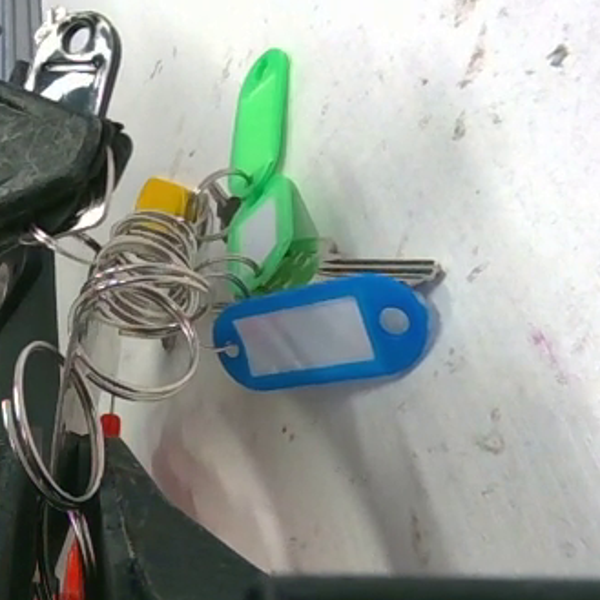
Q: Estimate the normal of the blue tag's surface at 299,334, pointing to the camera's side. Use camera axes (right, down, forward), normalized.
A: [-0.55, 0.33, -0.77]
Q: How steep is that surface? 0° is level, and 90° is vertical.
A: 38 deg.
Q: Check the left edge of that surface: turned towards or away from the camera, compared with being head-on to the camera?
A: Away.
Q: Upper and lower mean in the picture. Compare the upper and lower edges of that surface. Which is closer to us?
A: Upper.
